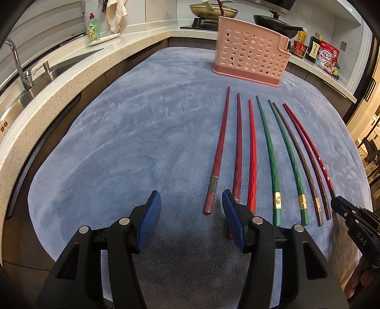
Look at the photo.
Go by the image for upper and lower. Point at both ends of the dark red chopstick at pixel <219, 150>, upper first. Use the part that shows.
<228, 86> and <206, 215>
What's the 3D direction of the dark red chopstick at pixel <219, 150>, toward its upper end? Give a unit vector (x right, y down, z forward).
(0.26, -0.78, 0.57)
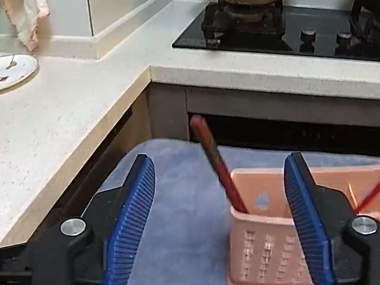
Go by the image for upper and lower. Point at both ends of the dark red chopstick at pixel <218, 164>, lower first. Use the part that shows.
<243, 214> and <194, 114>
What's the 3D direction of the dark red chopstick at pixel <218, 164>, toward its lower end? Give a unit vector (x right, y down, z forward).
(0.38, 0.76, 0.53)
